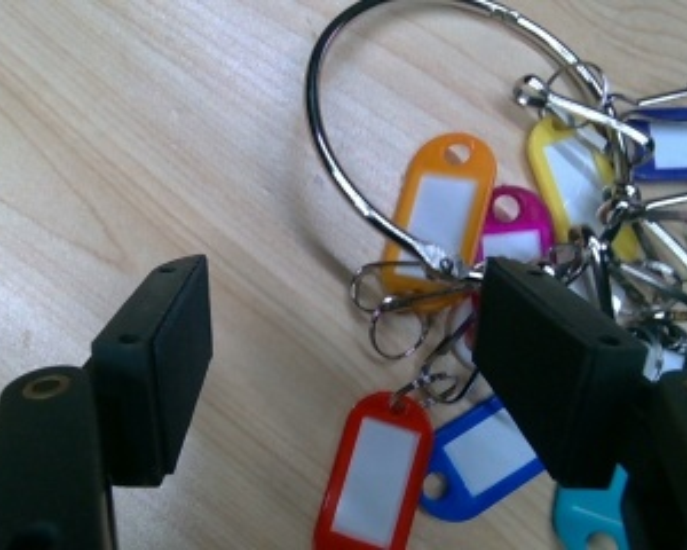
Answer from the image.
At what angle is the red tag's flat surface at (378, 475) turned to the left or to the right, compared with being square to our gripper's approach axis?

2° left.

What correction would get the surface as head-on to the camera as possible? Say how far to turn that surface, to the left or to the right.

Turn it 6° left.

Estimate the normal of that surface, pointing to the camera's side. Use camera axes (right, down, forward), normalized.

[0.05, -0.13, -0.99]

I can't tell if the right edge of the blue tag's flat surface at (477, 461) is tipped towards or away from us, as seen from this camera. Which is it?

Away.

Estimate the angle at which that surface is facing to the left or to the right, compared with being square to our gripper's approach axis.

4° right.

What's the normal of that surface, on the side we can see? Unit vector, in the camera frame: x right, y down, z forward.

[0.14, -0.13, -0.98]

